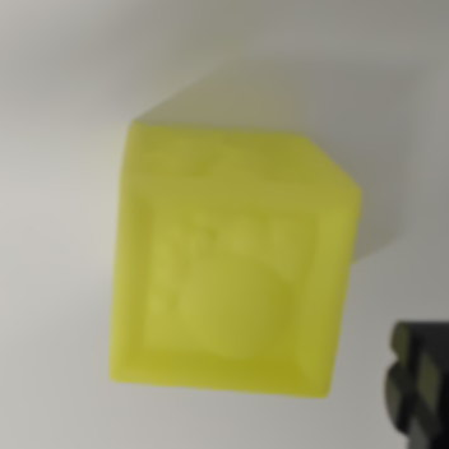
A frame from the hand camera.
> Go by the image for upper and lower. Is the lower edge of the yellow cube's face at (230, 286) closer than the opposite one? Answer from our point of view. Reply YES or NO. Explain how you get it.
Normal (right, down, forward): x=0.08, y=0.38, z=-0.92
Result: NO
